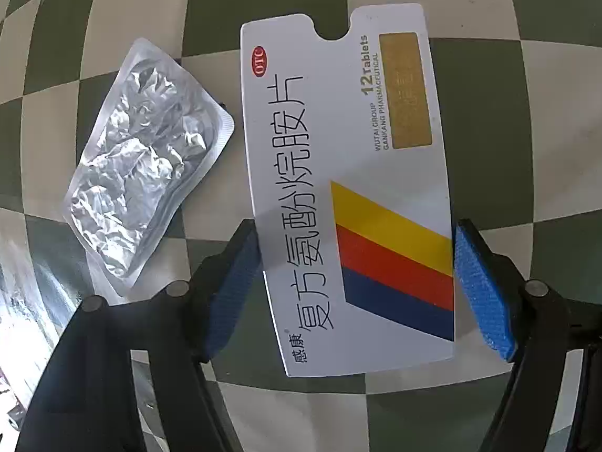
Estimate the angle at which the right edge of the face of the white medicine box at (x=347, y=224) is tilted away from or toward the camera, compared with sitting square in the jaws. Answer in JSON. {"direction": "toward", "degrees": 1}
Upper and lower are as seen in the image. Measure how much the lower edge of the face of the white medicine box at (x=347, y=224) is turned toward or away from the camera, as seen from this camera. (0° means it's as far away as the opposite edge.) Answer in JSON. {"direction": "away", "degrees": 11}
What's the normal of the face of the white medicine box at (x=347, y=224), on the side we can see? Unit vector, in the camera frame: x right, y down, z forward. [-0.17, 0.20, -0.97]
